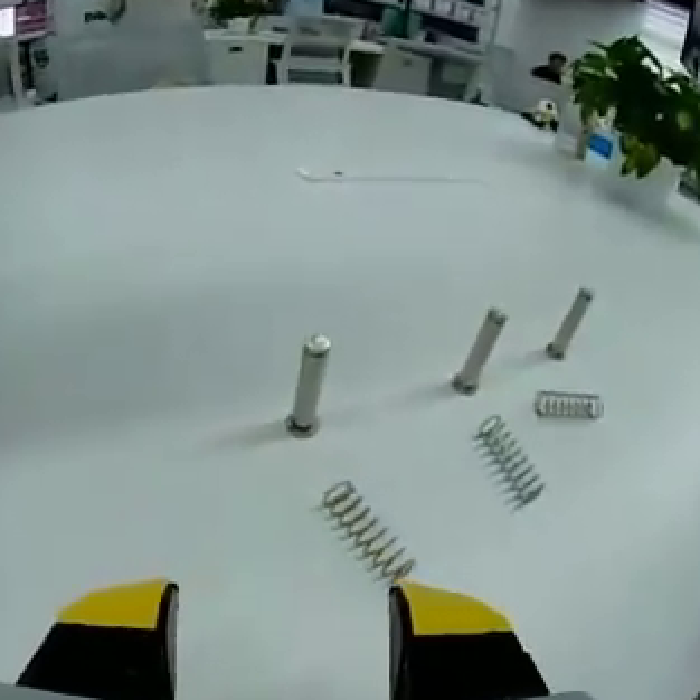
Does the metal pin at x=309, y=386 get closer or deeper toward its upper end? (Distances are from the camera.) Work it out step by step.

Ends: upper x=318, y=335; lower x=300, y=437
Axis, lower to upper (right, down, forward): [0.18, -0.73, -0.66]
Result: Closer.

